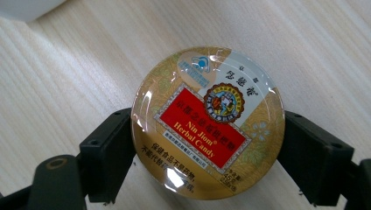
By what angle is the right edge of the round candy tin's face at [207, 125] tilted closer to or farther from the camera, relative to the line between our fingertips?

0°

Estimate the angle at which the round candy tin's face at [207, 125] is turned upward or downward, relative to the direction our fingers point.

Up by 17°

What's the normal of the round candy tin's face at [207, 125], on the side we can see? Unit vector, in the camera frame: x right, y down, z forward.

(0.01, 0.00, -1.00)

